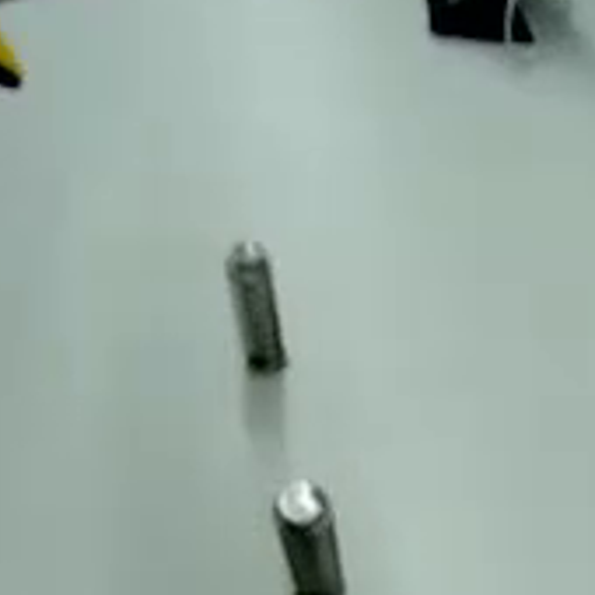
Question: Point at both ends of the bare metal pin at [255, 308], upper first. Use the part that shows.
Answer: [243, 243] and [269, 373]

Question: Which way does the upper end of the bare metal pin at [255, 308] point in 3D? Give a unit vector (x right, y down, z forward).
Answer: (-0.10, -0.71, -0.70)

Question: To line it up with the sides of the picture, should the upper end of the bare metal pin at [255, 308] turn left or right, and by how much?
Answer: Turn it 11 degrees right

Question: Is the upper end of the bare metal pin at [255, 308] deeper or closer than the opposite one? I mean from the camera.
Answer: Closer

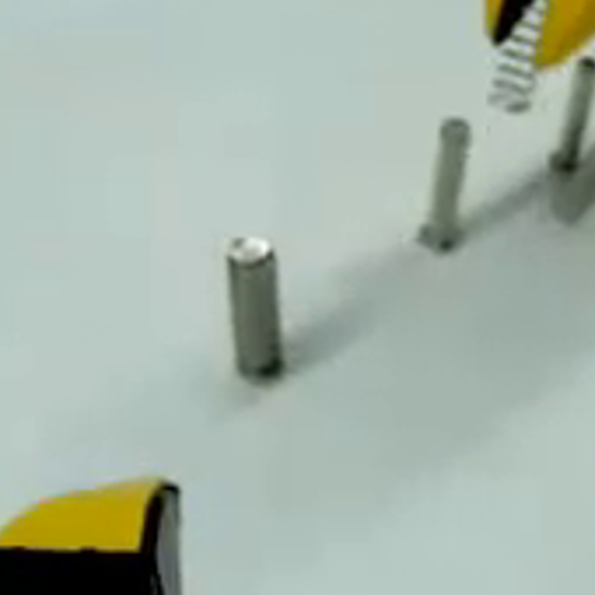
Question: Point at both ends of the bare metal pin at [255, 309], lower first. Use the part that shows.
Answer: [261, 379] and [249, 239]

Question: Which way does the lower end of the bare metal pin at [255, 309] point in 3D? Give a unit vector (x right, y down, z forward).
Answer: (0.01, 0.68, 0.73)

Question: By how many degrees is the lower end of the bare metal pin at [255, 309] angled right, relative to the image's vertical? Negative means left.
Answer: 5

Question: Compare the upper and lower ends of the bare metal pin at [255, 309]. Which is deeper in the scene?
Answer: The lower end

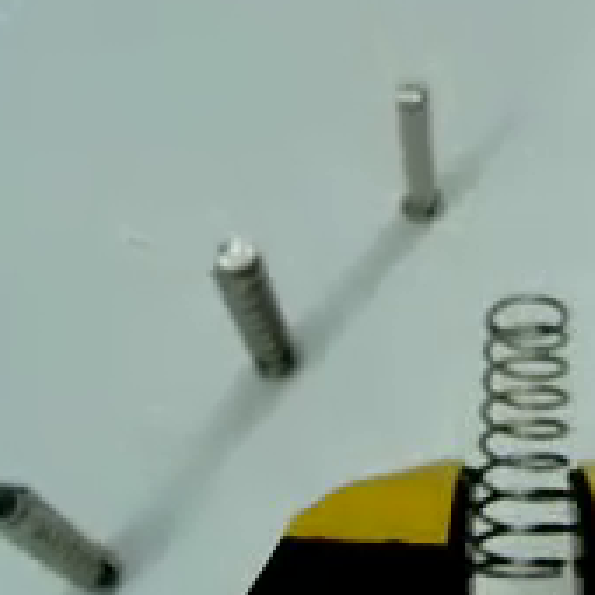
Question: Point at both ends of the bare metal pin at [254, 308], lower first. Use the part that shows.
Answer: [283, 375] and [227, 241]

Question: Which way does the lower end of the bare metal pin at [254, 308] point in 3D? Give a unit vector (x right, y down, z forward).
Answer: (0.20, 0.61, 0.76)

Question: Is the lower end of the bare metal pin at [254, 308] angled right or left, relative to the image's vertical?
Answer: Right

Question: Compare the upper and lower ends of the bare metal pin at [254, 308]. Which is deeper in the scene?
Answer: The lower end

